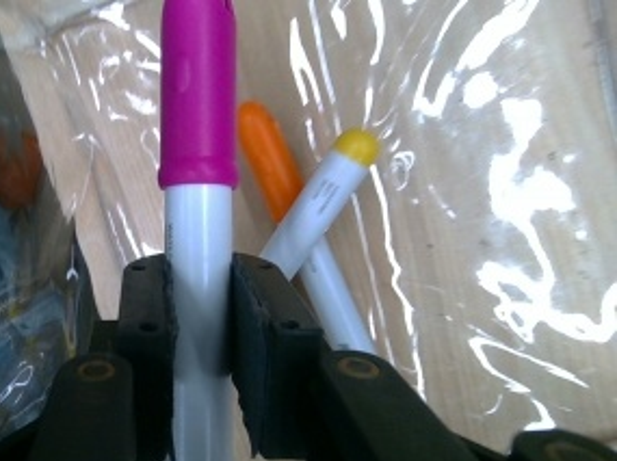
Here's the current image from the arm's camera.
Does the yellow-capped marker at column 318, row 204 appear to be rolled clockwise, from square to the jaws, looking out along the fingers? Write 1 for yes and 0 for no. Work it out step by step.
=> Ends: lower column 275, row 271; upper column 366, row 131
Axis, upper to lower (right, down, forward): [-0.52, 0.82, 0.24]
Fingers: [-0.30, -0.25, 0.92]
Result: 1
